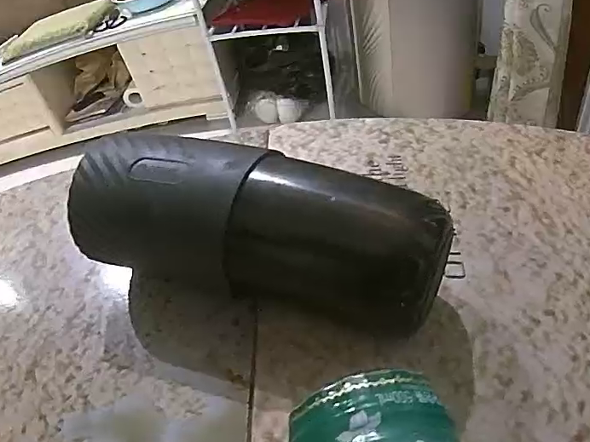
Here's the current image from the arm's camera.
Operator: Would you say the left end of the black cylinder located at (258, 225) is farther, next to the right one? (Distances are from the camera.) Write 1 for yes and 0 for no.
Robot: 1
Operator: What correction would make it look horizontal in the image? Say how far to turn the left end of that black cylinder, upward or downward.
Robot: Turn it 14 degrees down
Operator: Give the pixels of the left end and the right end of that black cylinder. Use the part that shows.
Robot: (70, 190) and (441, 281)
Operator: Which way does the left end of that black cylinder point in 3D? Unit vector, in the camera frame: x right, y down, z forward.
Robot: (-0.93, -0.25, 0.25)
